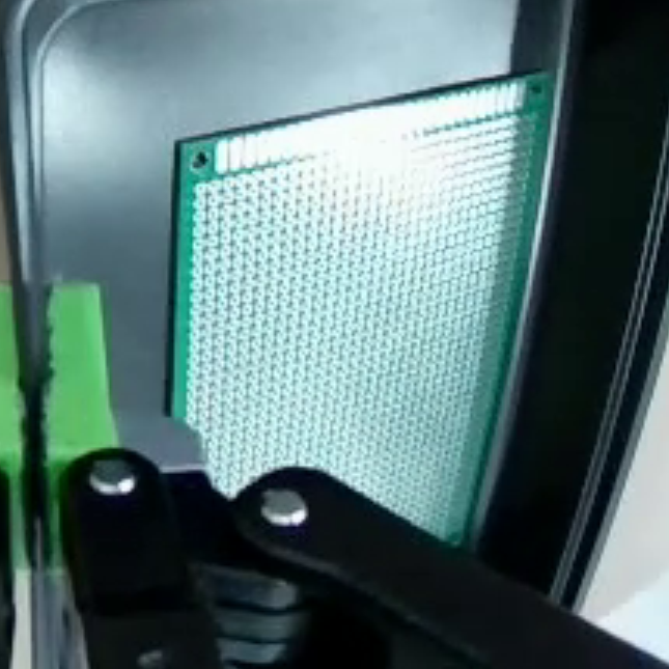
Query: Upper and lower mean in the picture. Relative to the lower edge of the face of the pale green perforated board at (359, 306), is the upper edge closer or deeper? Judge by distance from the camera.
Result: closer
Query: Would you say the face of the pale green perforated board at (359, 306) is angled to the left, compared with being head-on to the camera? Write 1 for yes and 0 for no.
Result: 0
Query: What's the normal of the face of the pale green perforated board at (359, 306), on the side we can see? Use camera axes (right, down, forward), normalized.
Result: (0.49, 0.53, -0.69)
